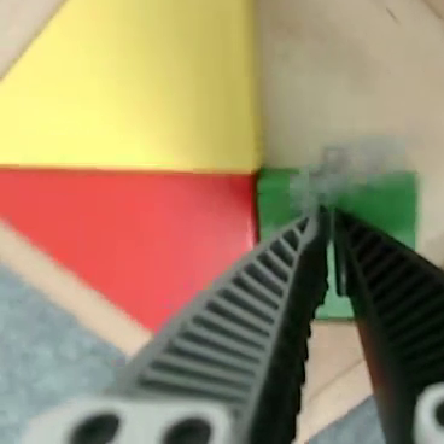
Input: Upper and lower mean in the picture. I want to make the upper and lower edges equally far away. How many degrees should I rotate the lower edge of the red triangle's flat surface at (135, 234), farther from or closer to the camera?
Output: turn it closer to the camera by 35 degrees
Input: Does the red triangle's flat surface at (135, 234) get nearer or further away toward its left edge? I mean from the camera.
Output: further away
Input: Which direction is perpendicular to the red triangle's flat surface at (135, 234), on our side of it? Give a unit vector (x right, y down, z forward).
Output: x=-0.25, y=0.52, z=-0.82
